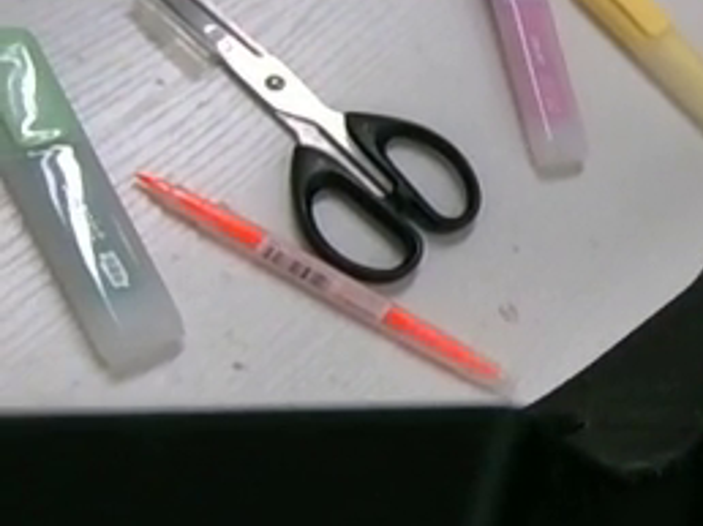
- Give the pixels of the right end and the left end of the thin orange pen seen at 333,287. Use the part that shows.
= 507,387 and 139,176
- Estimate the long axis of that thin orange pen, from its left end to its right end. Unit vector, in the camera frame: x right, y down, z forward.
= [0.84, 0.55, 0.00]
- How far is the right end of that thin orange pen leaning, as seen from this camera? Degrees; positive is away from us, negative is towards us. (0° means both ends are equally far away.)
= 0
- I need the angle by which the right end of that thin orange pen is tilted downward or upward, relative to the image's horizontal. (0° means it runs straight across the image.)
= down by 30 degrees
